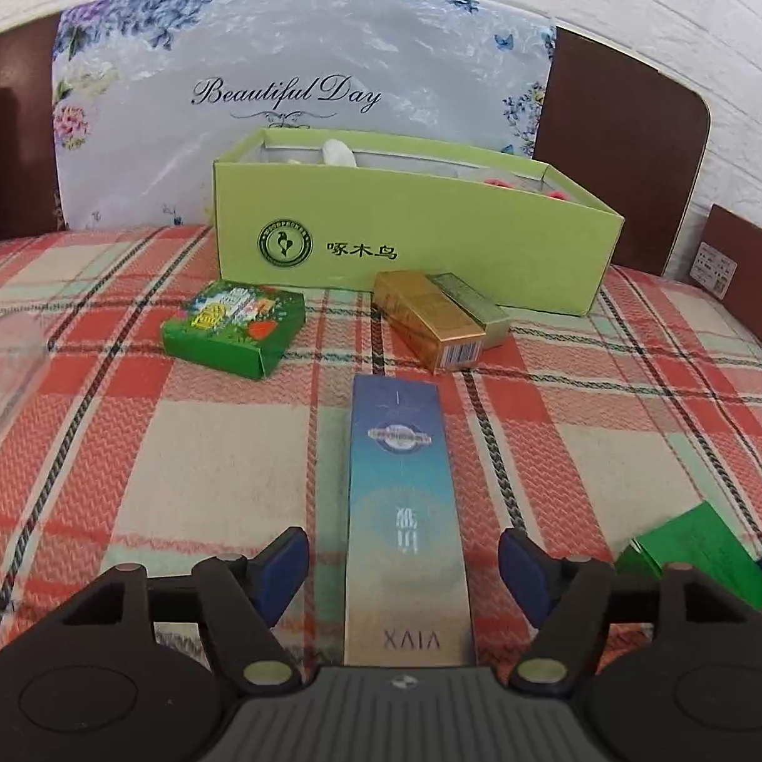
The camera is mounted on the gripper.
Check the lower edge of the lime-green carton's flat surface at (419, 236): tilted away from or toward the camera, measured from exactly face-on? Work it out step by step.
Normal (right, down, forward): [0.04, 0.65, -0.76]
Result: away
